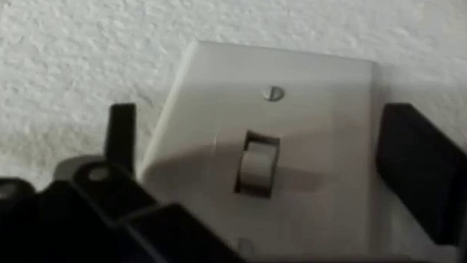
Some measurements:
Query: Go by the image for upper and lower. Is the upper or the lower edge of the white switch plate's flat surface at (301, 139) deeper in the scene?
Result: upper
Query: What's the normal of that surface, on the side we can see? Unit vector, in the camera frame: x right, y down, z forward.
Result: (0.00, -0.70, -0.72)
